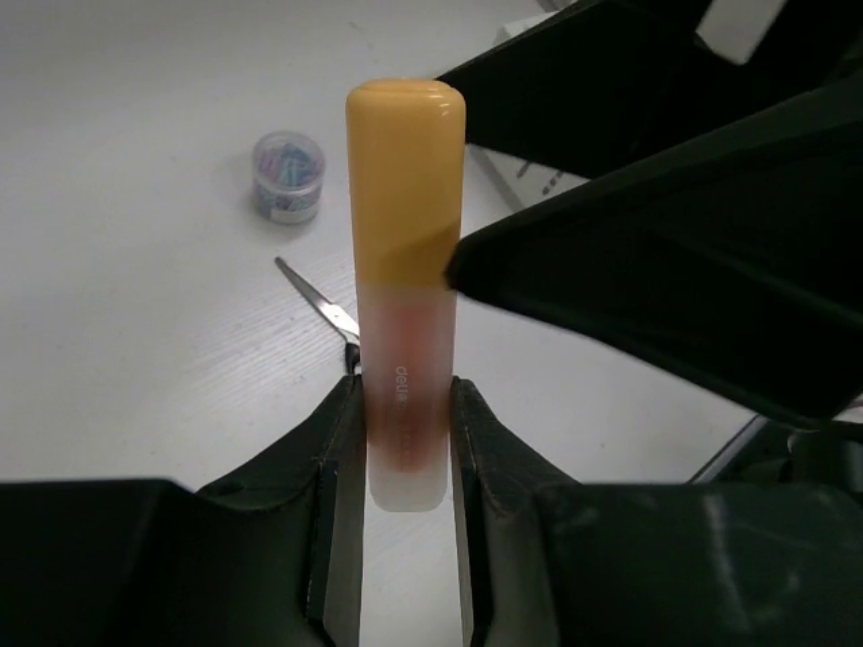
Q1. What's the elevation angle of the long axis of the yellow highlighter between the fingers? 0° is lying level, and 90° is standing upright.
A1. 50 degrees

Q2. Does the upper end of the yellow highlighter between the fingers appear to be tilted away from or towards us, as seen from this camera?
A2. towards

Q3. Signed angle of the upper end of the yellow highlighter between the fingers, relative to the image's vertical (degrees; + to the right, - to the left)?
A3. 0

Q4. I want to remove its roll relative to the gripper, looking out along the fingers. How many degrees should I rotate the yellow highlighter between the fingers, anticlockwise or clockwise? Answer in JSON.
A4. {"turn": "anticlockwise", "degrees": 2}

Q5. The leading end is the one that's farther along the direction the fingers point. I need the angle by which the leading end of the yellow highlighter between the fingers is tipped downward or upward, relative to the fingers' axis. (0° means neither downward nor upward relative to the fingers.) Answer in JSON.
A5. {"direction": "up", "degrees": 70}

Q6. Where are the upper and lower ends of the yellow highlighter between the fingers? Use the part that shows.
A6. (403, 78) and (406, 510)

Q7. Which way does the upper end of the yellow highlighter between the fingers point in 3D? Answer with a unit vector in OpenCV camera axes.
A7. x=0.02, y=-0.86, z=-0.50

